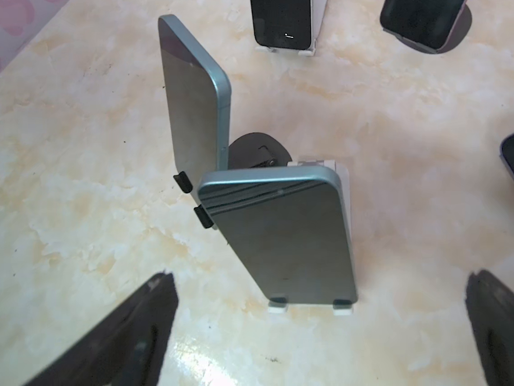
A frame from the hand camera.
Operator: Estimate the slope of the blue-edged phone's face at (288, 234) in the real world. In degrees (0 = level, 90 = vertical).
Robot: 69 degrees
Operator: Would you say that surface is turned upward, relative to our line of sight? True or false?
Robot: false
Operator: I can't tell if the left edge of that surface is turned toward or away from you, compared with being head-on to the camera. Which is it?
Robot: away from me
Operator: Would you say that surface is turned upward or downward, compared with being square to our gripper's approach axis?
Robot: downward
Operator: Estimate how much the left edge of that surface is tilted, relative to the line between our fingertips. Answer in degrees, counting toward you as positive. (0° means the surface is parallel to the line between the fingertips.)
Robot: -4
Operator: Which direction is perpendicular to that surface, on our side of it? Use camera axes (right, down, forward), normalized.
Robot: x=-0.19, y=0.82, z=-0.54
